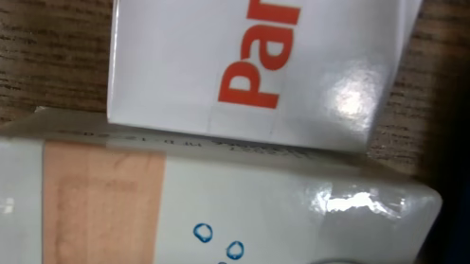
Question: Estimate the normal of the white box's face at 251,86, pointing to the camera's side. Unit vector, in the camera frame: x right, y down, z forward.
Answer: x=0.21, y=0.15, z=-0.97

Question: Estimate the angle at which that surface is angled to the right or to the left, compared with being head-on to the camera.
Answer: 15° right

